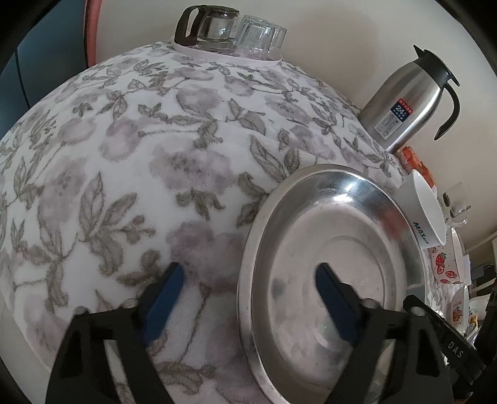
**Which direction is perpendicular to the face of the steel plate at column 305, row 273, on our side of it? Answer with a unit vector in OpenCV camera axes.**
(0.29, -0.47, -0.84)

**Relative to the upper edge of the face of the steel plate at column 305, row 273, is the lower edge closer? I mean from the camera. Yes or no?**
Yes

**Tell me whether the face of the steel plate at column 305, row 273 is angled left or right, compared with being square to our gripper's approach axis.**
Right

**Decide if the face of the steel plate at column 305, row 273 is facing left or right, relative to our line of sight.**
Right

